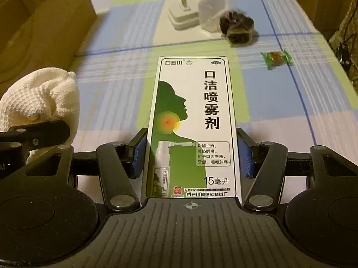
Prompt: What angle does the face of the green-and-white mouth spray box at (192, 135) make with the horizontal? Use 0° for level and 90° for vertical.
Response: 7 deg

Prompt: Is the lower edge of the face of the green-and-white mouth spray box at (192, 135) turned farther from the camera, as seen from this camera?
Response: No

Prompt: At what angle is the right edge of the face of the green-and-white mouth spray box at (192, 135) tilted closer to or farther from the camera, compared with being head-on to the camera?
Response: 0 deg

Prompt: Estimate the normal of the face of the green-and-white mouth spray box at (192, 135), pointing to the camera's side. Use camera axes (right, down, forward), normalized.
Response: [-0.05, -0.49, -0.87]

